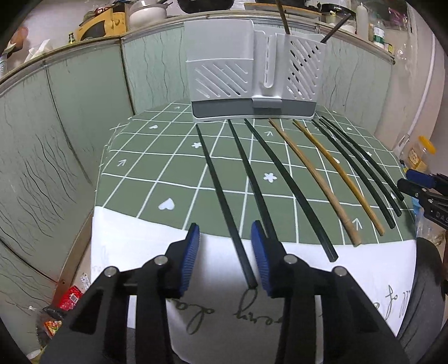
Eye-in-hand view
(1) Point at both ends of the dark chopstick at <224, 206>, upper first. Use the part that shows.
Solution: <196, 124> and <253, 288>
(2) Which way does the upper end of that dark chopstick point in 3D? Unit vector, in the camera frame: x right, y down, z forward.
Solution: (-0.26, -0.68, 0.69)
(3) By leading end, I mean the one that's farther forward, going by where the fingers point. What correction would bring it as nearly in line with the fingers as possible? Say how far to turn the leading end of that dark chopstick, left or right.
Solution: Turn it 17° right
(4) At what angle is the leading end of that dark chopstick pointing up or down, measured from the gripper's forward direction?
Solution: 30° up
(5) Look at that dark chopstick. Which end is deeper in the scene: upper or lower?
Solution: Upper
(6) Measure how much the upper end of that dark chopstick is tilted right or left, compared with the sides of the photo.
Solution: 19° left
